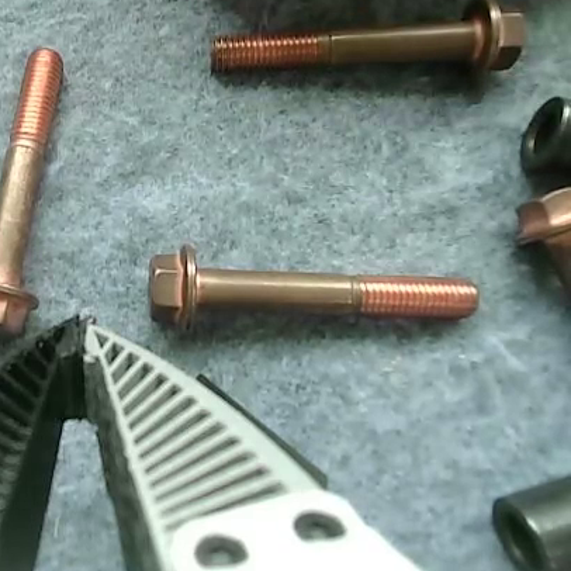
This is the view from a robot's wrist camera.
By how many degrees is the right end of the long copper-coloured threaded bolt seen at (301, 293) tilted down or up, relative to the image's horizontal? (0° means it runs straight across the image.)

down by 3 deg

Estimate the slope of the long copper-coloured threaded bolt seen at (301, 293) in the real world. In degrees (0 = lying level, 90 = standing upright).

6 deg

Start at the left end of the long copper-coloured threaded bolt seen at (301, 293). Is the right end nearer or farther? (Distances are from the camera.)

farther

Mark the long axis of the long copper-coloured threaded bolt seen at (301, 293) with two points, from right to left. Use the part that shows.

(477, 301) and (149, 286)

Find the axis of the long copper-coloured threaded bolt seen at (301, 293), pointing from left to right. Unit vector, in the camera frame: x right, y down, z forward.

[0.95, 0.04, 0.31]

